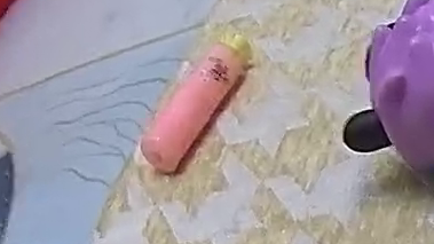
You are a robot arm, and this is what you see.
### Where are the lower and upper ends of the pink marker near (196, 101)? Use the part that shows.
(151, 165) and (244, 39)

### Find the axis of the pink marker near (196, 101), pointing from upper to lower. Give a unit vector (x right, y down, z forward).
[-0.54, 0.70, -0.47]

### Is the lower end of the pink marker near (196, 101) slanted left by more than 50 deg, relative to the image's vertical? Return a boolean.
False

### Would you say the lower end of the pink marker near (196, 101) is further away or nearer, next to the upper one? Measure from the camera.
Nearer

